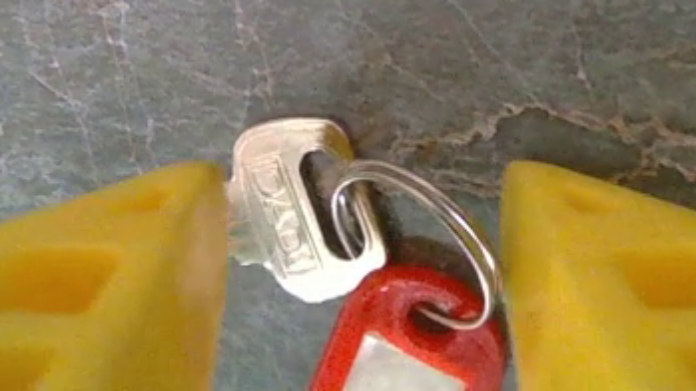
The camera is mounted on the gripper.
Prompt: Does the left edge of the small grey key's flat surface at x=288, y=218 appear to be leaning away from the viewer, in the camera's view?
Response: yes

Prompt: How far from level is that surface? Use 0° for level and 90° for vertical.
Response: 1°

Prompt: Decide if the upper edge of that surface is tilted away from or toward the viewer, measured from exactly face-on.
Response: toward

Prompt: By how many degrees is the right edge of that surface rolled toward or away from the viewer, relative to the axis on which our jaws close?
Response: toward by 25°

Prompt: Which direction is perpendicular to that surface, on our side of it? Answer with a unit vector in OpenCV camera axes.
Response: [-0.44, 0.43, -0.79]

